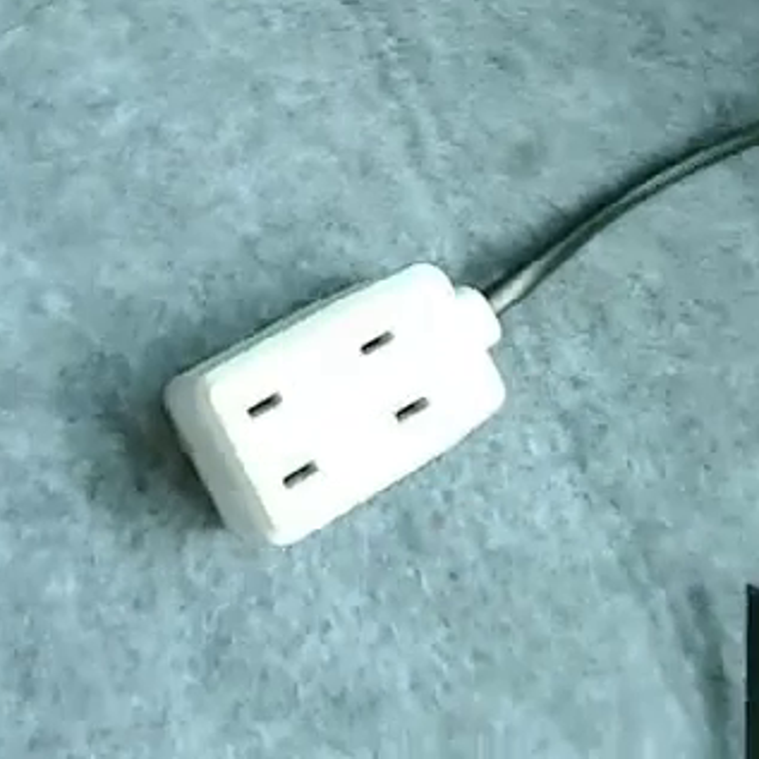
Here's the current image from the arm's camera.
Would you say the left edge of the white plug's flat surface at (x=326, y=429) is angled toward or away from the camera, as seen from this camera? Toward.
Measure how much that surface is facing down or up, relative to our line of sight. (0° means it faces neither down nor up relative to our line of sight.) Up by 6 deg.
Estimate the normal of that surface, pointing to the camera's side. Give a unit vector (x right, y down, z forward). x=0.48, y=-0.14, z=-0.87
